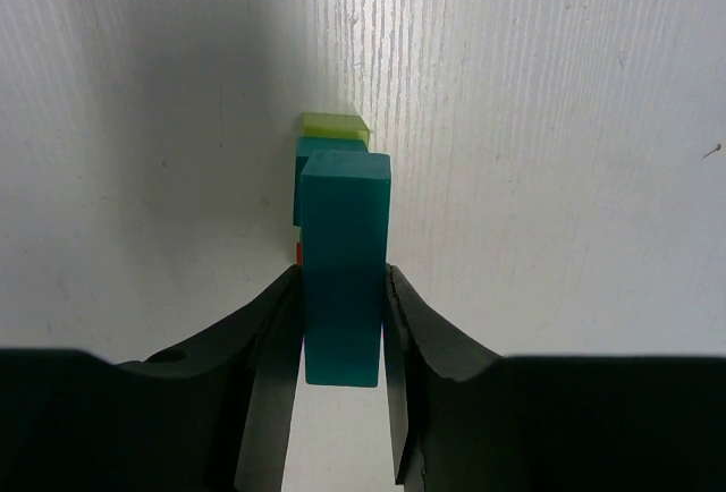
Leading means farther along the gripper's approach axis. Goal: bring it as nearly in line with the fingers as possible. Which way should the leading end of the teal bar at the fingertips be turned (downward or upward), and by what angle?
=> turn it 62 deg downward
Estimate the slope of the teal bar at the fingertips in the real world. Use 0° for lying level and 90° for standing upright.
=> 3 deg
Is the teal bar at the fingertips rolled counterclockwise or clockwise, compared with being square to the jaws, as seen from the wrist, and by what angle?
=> 5 deg clockwise
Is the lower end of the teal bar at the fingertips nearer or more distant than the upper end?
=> more distant
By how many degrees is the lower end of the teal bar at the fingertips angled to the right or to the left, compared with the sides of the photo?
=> 4 deg to the left
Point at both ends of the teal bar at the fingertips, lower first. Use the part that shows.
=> x=334, y=384 and x=351, y=152
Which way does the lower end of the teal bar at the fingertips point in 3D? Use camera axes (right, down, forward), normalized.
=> x=-0.08, y=0.90, z=0.43
